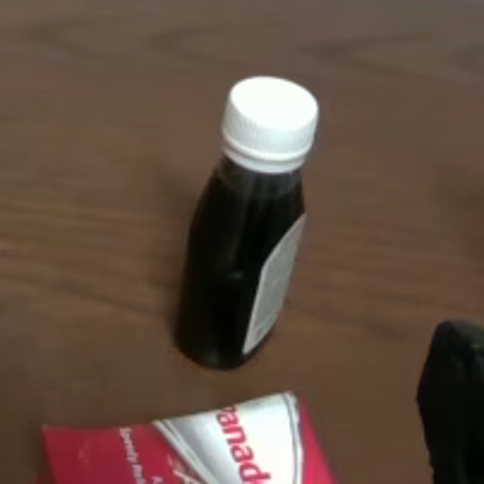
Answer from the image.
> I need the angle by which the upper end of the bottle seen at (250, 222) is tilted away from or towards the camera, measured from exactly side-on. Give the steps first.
Ends: upper (285, 80); lower (213, 368)
Axis, lower to upper (right, down, forward): x=0.22, y=-0.81, z=-0.55
Result: towards by 33°
